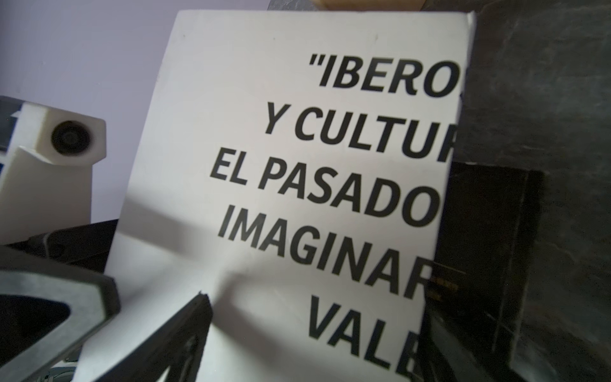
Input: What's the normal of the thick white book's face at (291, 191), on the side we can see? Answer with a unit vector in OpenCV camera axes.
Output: x=-0.28, y=-0.07, z=-0.96
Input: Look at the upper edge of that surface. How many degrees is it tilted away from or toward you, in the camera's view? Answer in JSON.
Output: {"direction": "away", "degrees": 4}
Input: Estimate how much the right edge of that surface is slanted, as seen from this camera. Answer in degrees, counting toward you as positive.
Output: 20
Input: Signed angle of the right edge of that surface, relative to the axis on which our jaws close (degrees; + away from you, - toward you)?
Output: -16
